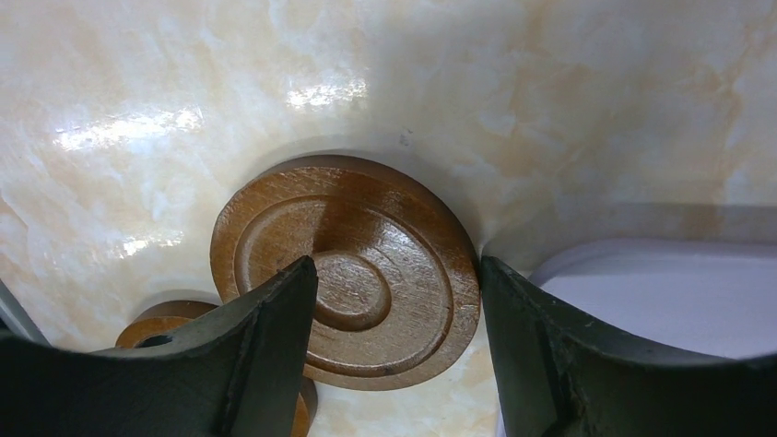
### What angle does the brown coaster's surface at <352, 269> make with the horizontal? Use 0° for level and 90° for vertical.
1°

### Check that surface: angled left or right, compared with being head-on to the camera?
left

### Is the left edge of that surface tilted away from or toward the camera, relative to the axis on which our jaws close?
away

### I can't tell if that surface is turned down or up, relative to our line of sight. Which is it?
down

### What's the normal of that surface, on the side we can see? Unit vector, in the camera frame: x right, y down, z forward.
[-0.22, 0.44, -0.87]

